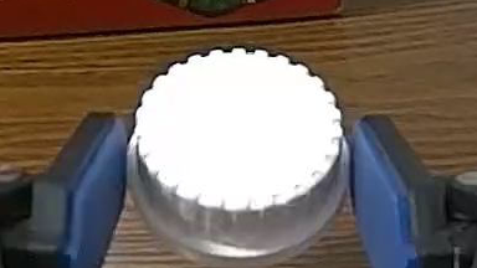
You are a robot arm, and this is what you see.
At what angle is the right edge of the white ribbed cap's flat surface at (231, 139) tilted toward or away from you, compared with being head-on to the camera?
2 degrees away from me
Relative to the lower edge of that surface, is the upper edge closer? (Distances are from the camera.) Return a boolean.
false
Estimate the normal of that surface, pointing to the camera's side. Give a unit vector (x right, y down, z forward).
(0.03, -0.63, -0.77)
